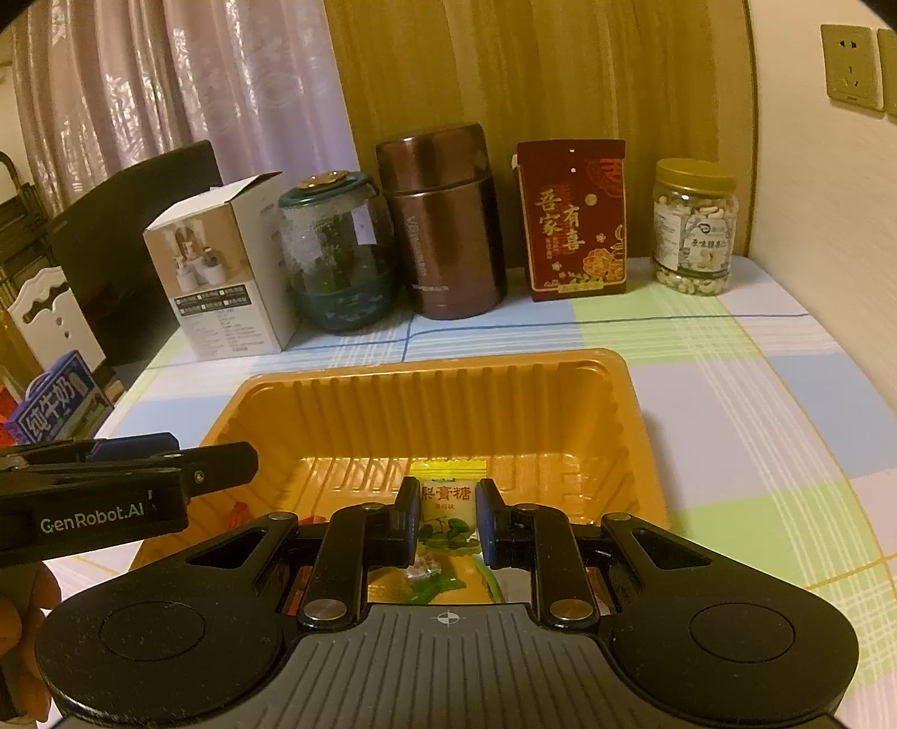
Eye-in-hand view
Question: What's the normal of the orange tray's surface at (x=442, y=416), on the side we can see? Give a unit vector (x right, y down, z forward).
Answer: (-0.17, 0.39, -0.91)

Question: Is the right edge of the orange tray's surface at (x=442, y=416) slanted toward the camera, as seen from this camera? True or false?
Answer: True

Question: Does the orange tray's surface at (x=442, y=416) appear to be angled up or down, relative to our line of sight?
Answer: Down

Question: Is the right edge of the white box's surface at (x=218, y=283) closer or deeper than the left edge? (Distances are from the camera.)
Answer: Closer

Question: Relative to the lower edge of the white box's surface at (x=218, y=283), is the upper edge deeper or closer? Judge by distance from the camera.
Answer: Closer

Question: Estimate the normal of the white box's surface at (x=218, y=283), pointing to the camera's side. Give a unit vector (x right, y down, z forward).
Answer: (-0.07, 0.60, -0.80)

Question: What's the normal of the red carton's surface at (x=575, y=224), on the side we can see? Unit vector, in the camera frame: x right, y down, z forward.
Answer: (-0.03, 0.59, -0.81)

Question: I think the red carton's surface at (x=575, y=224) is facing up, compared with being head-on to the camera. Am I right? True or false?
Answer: False

